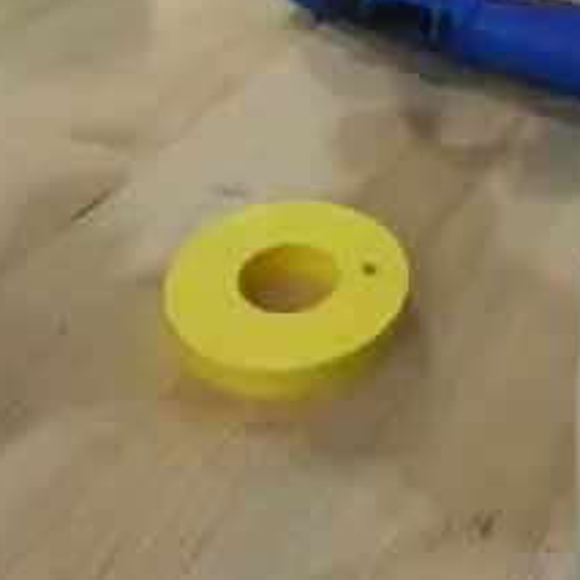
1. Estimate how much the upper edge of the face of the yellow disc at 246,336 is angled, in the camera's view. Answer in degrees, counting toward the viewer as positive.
-43
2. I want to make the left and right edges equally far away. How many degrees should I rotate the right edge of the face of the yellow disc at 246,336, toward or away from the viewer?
turn it 7 degrees away from the viewer
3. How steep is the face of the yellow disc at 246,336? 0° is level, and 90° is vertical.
0 degrees
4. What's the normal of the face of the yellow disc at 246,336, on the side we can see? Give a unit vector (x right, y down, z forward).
(-0.06, -0.71, -0.71)
